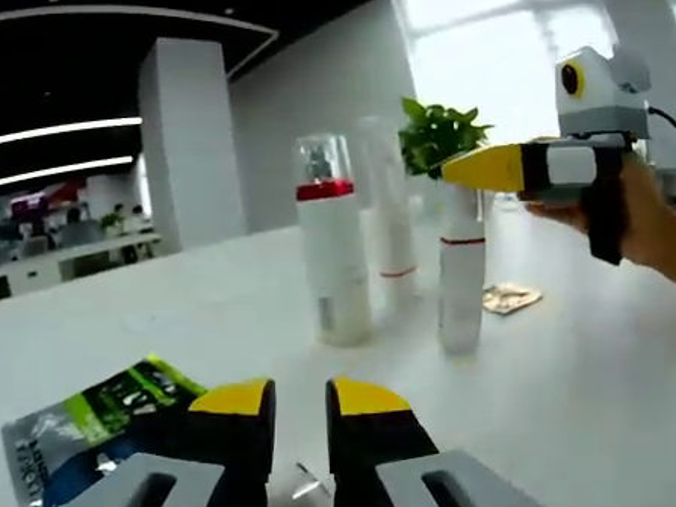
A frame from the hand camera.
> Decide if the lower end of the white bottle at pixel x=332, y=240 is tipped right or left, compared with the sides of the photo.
Right
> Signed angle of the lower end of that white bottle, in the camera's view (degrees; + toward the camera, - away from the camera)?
-6
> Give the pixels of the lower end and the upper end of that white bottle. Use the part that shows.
x=347, y=345 and x=315, y=135
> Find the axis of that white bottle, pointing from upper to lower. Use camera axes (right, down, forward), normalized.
x=0.14, y=0.98, z=0.14
